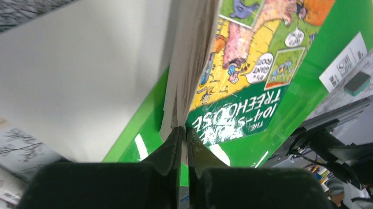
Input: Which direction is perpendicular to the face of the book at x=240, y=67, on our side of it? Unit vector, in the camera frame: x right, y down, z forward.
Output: [0.44, 0.51, -0.74]
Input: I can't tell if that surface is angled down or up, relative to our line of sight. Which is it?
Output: down
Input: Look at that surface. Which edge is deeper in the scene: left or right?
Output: the right edge
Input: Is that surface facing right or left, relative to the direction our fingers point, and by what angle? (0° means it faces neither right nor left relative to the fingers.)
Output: 27° right
